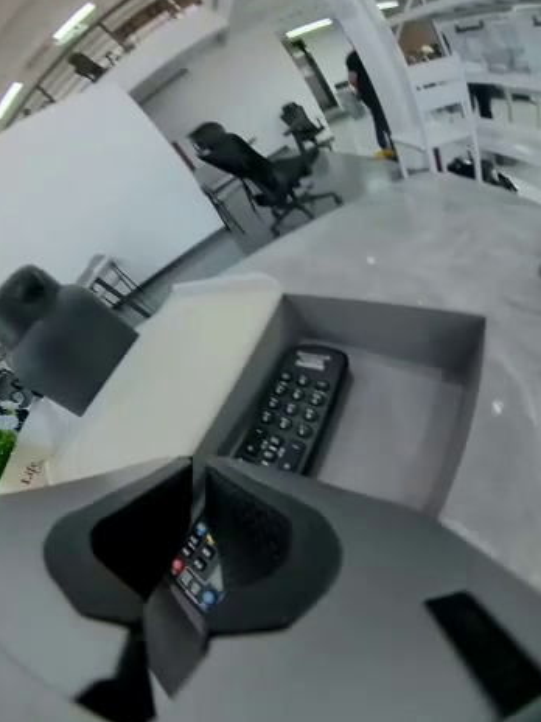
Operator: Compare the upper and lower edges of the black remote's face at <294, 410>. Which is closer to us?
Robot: The lower edge
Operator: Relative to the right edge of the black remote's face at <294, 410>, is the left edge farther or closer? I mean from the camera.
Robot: Farther
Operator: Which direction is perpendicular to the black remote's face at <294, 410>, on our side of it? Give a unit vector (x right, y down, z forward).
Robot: (-0.29, -0.51, -0.81)
